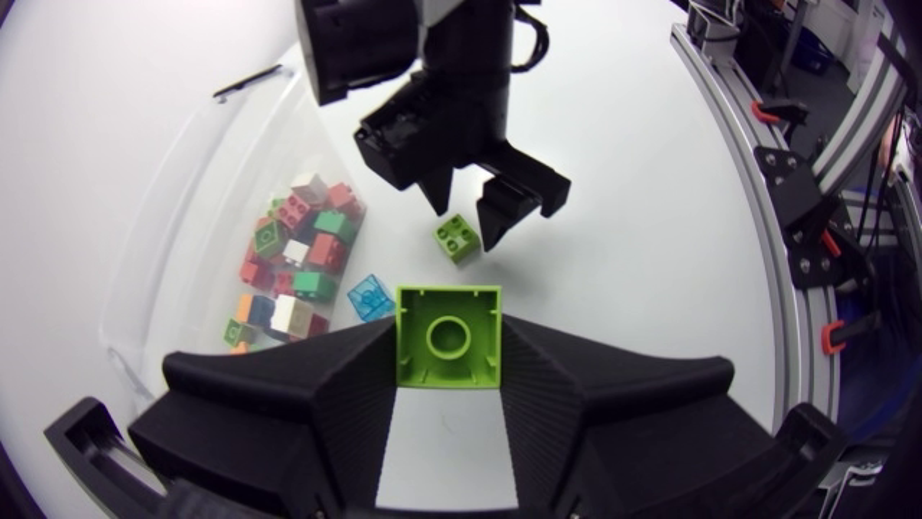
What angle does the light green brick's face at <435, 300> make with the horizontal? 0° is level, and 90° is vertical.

21 deg

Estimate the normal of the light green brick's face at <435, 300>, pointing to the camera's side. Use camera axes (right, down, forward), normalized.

[0.05, -0.14, -0.99]

